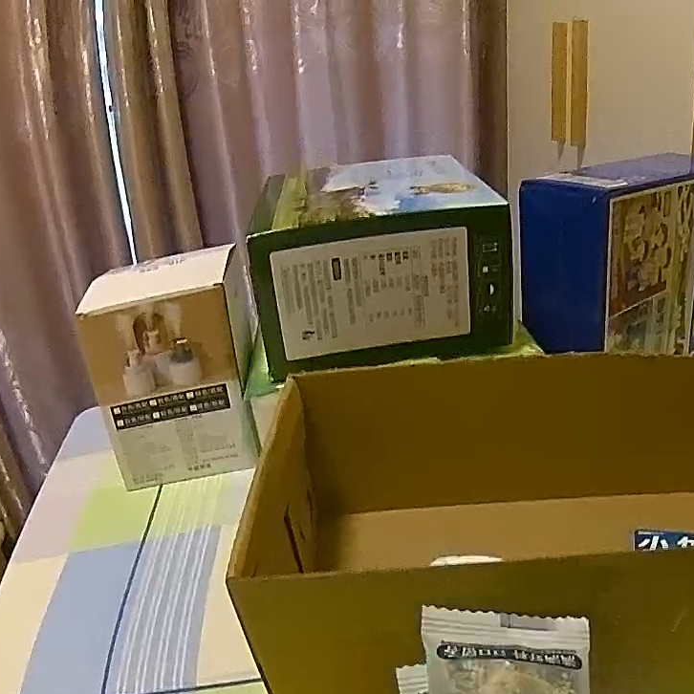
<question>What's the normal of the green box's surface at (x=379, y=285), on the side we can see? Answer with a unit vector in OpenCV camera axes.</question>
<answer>(0.05, 0.37, -0.93)</answer>
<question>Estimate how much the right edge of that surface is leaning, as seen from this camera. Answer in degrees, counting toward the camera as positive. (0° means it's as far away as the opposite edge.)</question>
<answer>-5</answer>
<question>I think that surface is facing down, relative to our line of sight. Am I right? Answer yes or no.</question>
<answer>Yes.</answer>
